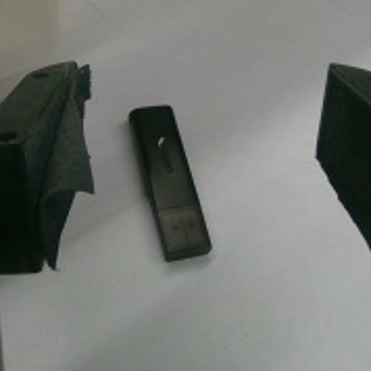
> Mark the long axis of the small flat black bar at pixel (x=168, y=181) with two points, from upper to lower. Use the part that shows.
(x=147, y=106) and (x=189, y=259)
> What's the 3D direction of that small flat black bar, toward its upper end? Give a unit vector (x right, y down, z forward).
(-0.26, -0.86, 0.43)
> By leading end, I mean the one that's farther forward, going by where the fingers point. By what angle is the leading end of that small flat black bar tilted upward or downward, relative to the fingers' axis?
Up by 38 degrees.
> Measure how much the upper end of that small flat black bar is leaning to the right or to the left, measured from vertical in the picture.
Left by 15 degrees.
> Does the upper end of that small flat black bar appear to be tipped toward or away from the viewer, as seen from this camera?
Away.
